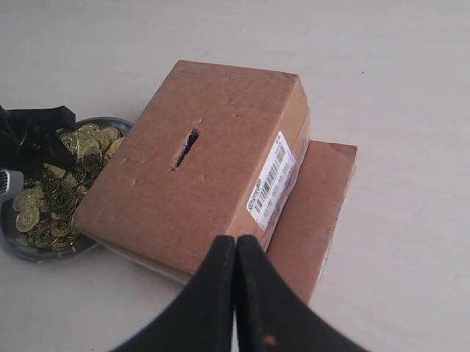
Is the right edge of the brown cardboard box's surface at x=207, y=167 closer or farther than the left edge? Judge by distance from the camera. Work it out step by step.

Normal (right, down, forward): [-0.24, -0.51, -0.83]
Result: closer

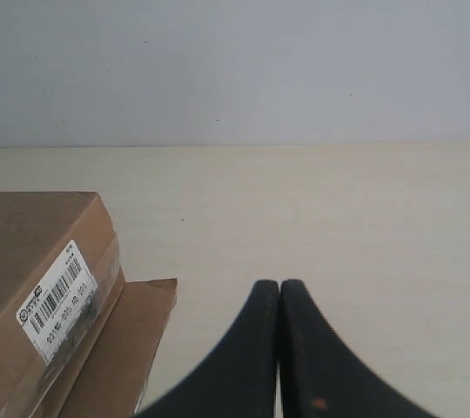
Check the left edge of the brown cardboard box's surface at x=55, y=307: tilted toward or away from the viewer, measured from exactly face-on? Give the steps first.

Normal (right, down, forward): [0.97, -0.12, -0.23]
Result: toward

